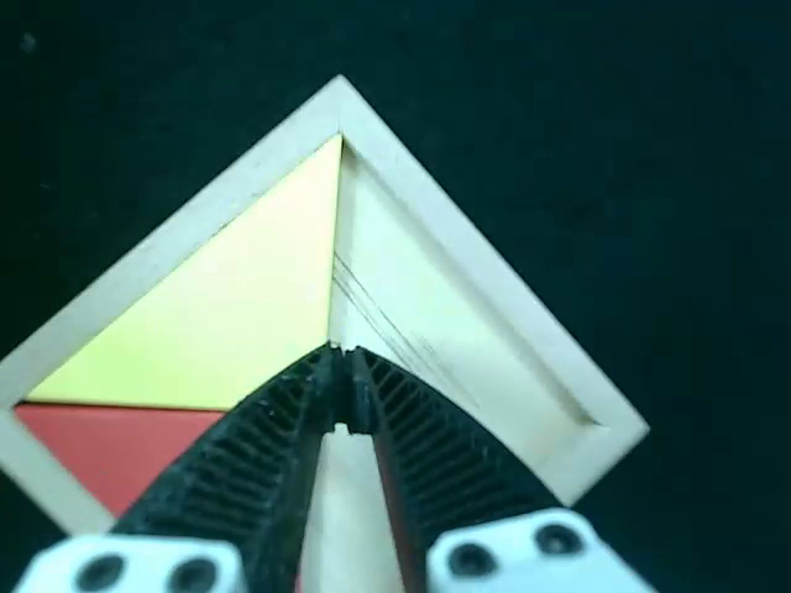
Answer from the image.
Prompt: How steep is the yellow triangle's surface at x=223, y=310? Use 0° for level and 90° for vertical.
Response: 2 deg

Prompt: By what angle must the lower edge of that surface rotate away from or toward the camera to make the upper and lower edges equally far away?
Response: turn it 2 deg toward the camera

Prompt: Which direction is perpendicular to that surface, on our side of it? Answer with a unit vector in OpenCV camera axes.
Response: (0.12, 0.01, -0.99)

